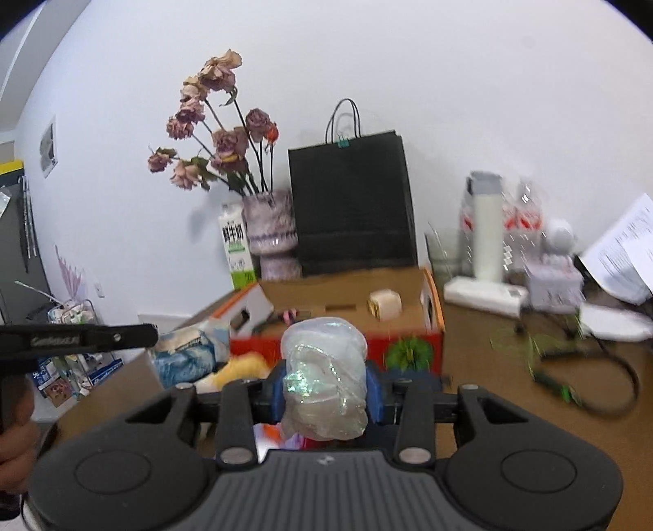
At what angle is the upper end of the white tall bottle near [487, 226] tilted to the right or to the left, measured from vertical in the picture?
To the right by 2 degrees
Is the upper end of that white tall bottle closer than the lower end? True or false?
True
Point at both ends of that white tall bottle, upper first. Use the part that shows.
[487, 171] and [484, 281]
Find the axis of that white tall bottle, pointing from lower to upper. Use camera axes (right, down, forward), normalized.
x=-0.11, y=-0.95, z=-0.30
